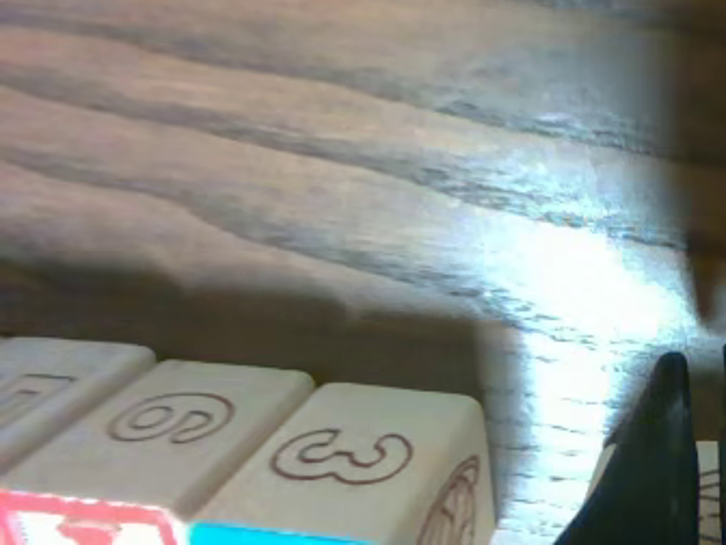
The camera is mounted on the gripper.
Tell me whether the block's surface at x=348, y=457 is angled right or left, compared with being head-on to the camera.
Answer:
Left
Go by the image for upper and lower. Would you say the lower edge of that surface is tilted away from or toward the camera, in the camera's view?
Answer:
Toward the camera
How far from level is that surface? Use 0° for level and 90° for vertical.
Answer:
89 deg
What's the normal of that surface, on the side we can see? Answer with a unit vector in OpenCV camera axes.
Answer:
x=-0.15, y=-0.89, z=-0.44
